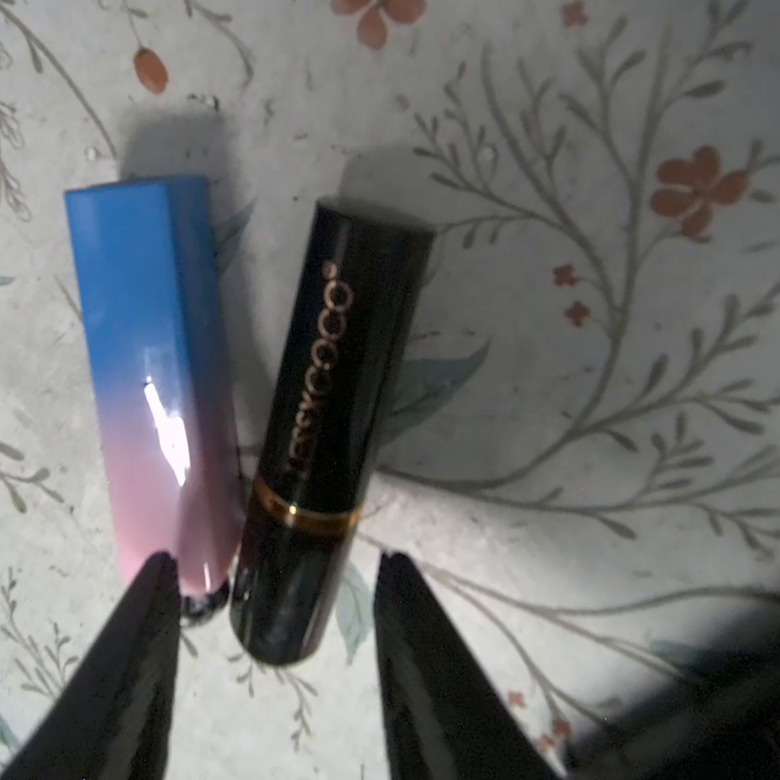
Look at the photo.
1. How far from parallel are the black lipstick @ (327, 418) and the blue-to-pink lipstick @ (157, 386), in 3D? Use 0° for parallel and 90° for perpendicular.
20 degrees
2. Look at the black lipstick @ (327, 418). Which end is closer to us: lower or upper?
The upper end
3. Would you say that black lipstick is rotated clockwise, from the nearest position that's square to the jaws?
Yes
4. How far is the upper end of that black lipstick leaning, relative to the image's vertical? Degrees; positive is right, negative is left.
14
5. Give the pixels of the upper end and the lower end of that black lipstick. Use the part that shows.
(380, 208) and (264, 664)
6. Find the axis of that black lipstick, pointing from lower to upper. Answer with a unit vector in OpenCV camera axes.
[0.28, -0.87, -0.40]
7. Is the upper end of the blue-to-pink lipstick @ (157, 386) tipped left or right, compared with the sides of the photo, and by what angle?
Left by 9 degrees
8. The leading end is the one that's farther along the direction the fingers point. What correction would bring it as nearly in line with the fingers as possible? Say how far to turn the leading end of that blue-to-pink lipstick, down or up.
Turn it down by 75 degrees
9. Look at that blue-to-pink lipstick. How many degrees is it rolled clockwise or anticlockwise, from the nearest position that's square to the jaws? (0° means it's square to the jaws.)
Anticlockwise by 8 degrees
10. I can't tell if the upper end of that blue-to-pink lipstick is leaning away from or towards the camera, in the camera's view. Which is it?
Towards the camera
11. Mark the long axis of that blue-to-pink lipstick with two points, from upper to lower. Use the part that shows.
(123, 181) and (195, 612)
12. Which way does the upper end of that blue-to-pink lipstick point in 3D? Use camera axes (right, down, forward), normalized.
[-0.07, -0.91, -0.41]
